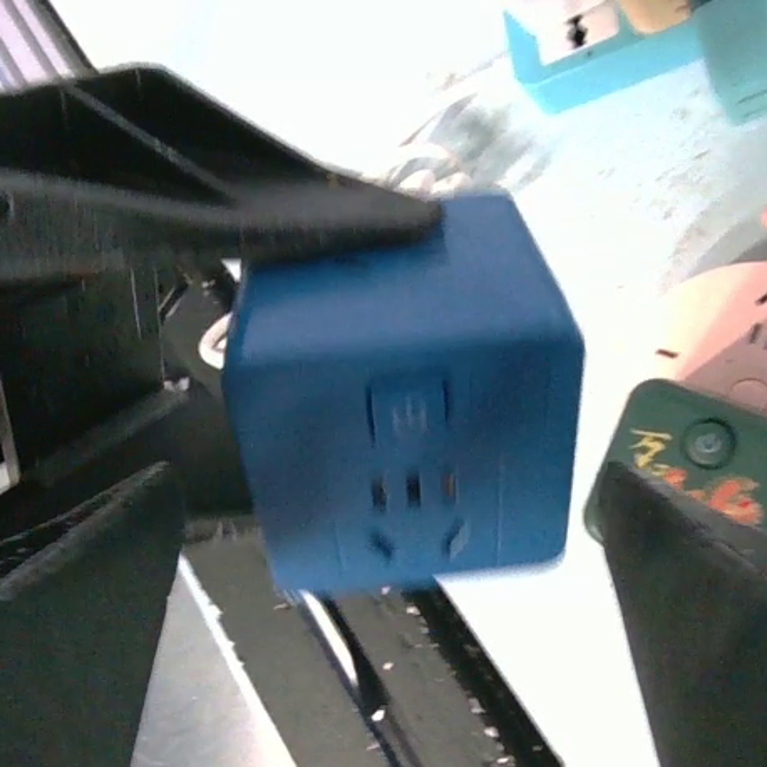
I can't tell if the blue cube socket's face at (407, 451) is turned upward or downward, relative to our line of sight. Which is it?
Downward.

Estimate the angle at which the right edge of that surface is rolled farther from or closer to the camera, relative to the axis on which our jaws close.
Farther from the camera by 4 deg.

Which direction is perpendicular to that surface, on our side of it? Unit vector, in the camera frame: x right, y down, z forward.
[0.06, 0.53, -0.84]

